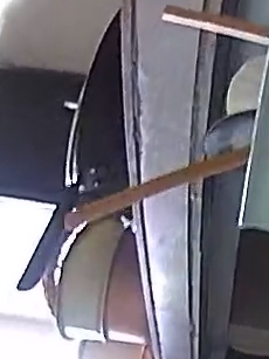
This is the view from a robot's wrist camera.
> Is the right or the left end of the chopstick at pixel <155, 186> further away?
left
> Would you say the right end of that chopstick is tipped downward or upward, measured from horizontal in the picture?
up
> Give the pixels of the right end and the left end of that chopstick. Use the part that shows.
<249, 154> and <64, 223>
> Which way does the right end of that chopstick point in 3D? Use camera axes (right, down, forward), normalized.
(0.89, -0.29, -0.35)
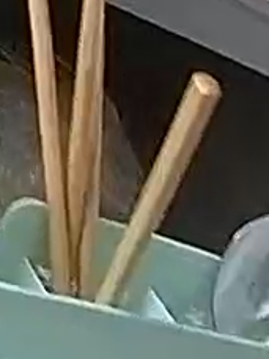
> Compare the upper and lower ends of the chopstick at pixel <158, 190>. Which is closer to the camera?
upper
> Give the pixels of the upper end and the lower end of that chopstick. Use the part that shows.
<209, 75> and <104, 304>
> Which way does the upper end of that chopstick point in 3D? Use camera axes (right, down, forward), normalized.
(0.28, -0.64, -0.71)
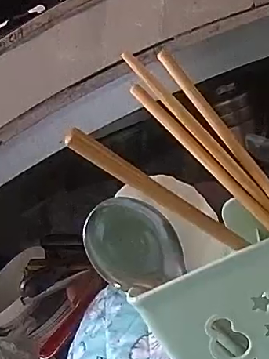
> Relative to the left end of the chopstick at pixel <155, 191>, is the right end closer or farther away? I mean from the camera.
farther away
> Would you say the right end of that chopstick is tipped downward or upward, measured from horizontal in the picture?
down
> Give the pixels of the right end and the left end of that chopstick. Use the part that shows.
<245, 248> and <67, 135>
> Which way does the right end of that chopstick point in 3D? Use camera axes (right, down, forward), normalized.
(0.77, 0.48, 0.42)
